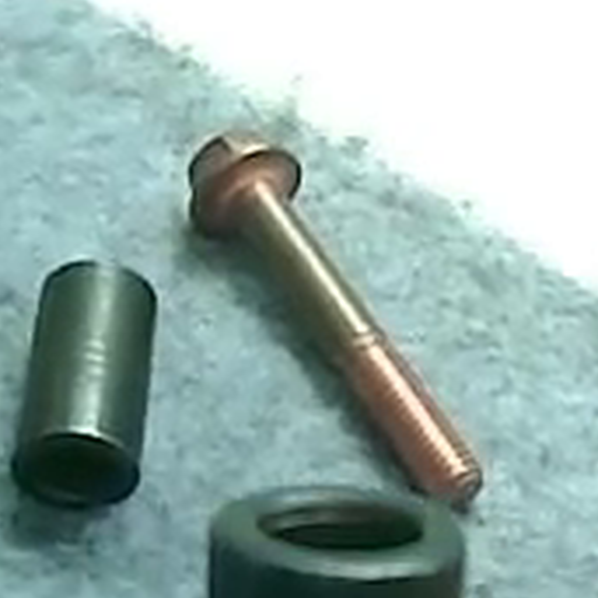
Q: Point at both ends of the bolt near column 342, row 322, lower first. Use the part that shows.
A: column 471, row 501 and column 210, row 140
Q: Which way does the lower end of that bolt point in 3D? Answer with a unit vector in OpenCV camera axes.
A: [0.50, 0.70, -0.52]
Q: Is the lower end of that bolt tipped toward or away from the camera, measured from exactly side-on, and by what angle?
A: 30° toward
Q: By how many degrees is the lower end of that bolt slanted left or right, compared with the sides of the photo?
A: 36° right
